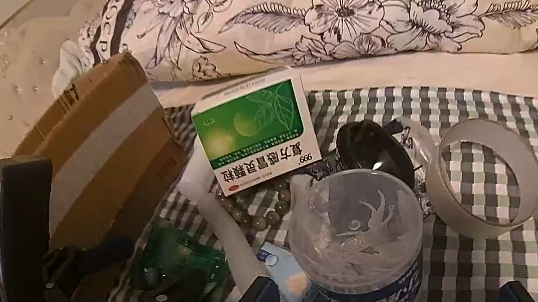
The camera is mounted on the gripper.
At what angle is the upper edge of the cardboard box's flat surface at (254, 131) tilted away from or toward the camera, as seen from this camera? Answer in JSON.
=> {"direction": "toward", "degrees": 18}
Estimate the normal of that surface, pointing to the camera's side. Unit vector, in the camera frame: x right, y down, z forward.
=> x=0.09, y=0.36, z=-0.93
